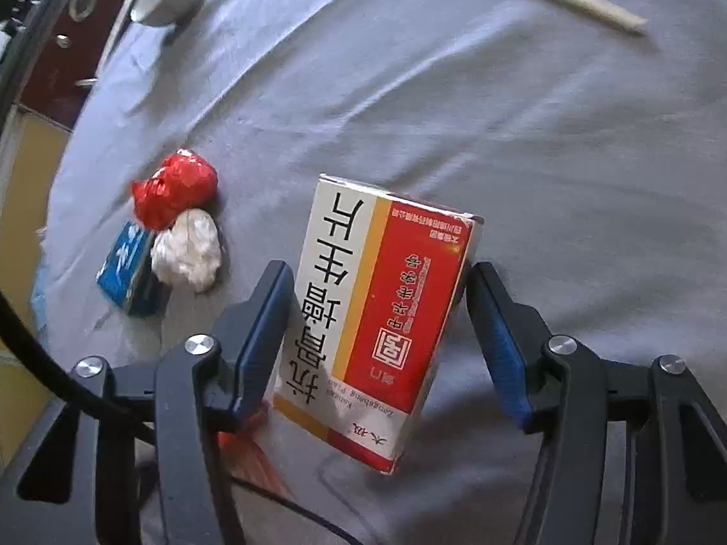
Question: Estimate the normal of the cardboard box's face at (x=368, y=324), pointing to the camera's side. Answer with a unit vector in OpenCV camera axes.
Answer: (-0.49, 0.11, -0.87)

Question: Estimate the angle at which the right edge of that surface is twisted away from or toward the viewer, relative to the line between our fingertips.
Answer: toward the viewer by 28°

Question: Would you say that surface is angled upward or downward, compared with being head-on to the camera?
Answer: downward

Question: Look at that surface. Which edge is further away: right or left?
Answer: the left edge

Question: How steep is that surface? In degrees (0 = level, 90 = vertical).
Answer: 12°

